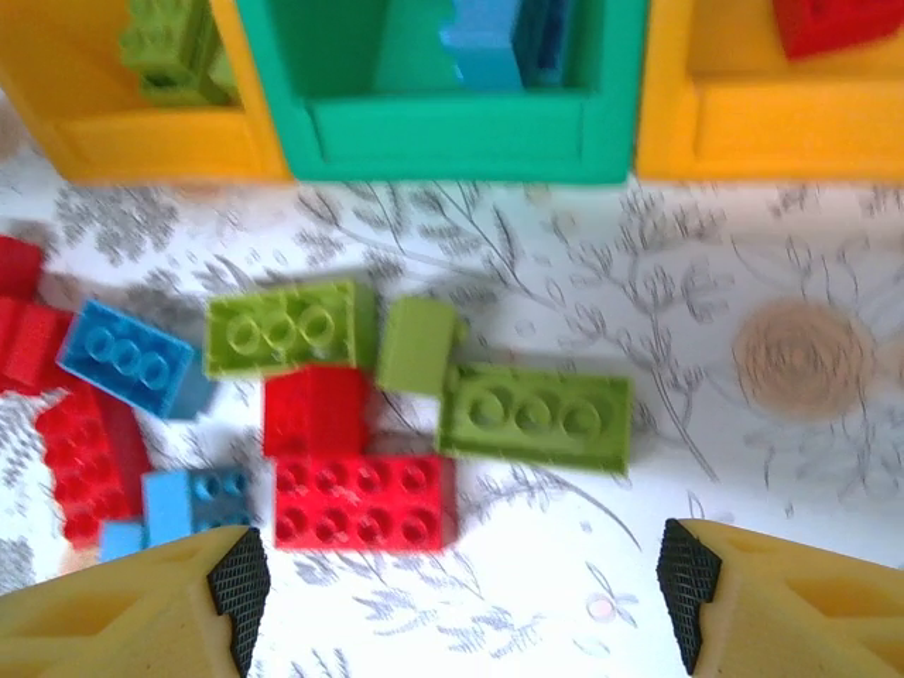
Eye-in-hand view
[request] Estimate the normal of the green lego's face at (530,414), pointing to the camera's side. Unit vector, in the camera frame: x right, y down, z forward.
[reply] x=-0.30, y=-0.17, z=-0.94
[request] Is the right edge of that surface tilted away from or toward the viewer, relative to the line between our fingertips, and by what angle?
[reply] 17° toward the viewer.
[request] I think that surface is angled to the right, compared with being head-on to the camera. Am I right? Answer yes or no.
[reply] No.
